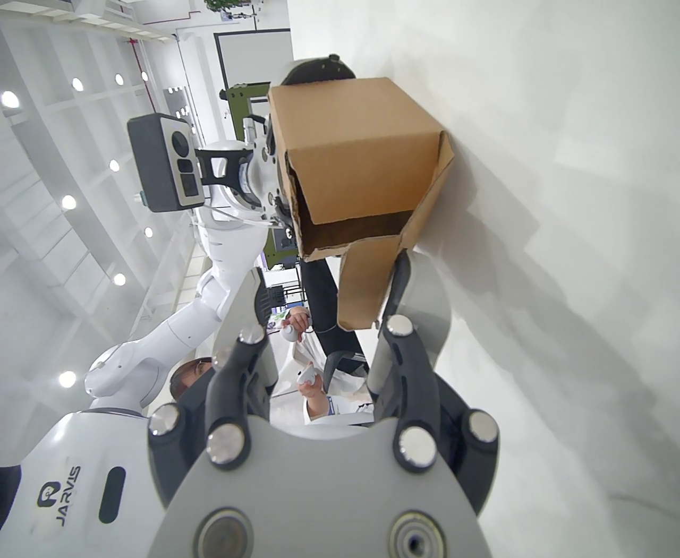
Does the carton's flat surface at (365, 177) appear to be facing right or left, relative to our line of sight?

Right.

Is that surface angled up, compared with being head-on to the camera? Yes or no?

No.

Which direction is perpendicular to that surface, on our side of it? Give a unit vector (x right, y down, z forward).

x=0.22, y=0.61, z=-0.76

